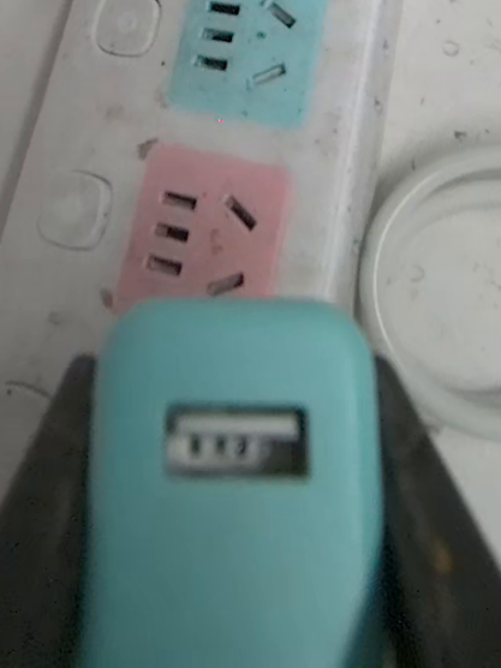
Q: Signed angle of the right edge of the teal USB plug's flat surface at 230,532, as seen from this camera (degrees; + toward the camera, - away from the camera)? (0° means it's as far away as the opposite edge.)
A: 0
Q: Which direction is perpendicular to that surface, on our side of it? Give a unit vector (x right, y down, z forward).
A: x=0.02, y=0.04, z=-1.00
